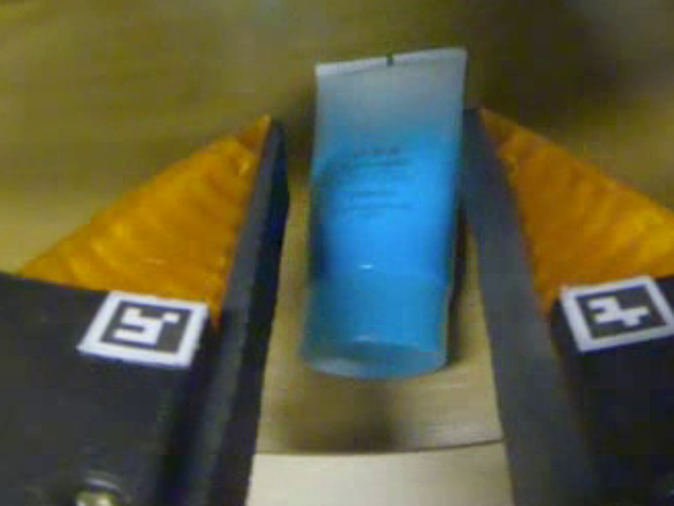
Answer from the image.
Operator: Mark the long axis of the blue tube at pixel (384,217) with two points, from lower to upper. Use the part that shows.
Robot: (377,380) and (389,49)
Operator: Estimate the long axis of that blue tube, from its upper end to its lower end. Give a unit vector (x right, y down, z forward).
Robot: [-0.07, 0.96, -0.28]
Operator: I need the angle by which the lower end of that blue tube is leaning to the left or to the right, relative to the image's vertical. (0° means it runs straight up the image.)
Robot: 2 deg to the left
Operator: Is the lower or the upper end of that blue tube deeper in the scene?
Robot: the upper end
